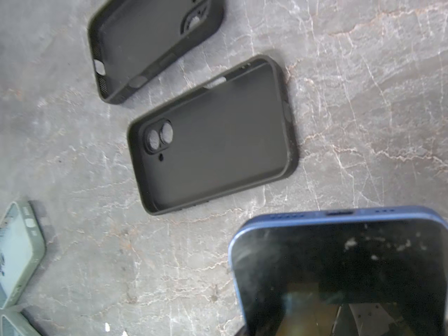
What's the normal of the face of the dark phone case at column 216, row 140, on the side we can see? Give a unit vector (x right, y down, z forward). [-0.74, -0.04, -0.67]
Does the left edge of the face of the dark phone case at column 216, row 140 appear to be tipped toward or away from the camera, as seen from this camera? away
